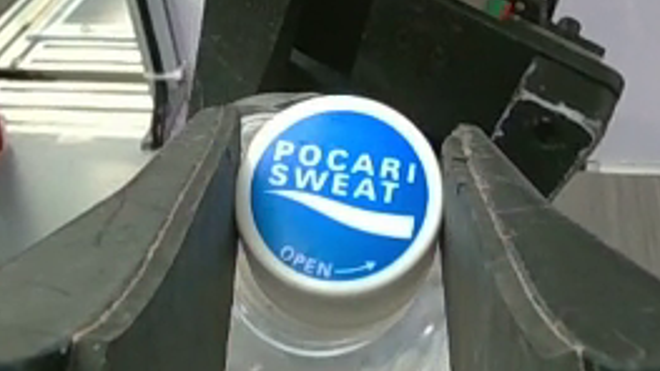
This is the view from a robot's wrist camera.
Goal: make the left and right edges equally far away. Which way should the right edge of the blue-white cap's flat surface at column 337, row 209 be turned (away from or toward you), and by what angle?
turn it toward me by 2°
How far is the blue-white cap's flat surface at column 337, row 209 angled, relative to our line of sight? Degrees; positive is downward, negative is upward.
-11
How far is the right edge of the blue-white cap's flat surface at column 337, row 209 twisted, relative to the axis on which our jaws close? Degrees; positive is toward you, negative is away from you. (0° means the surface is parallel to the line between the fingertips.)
-3
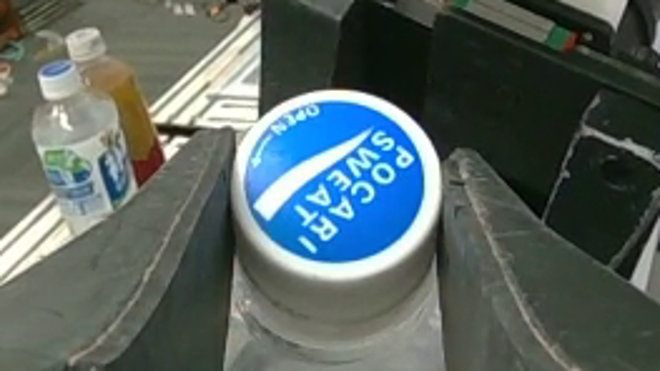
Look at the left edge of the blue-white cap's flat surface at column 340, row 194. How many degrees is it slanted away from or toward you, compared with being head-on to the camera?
away from me by 1°
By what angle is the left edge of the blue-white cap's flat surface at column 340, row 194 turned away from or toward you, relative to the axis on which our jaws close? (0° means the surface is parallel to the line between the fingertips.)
0°
